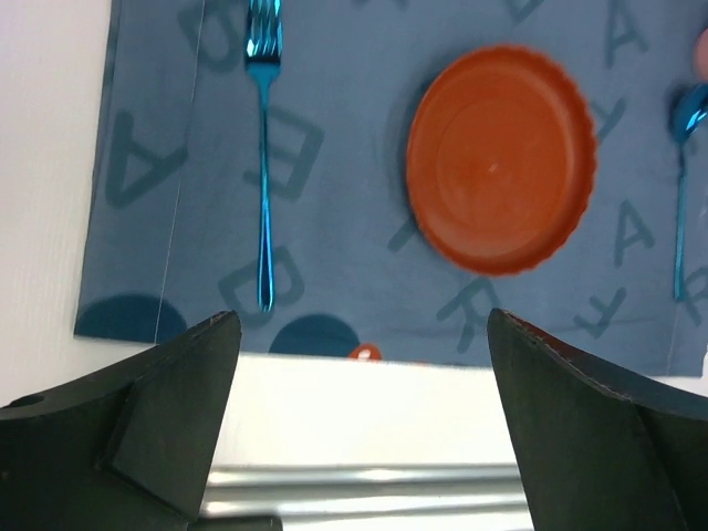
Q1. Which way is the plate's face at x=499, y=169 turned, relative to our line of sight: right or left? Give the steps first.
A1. Normal (right, down, forward): [0.27, 0.15, -0.95]
Result: right

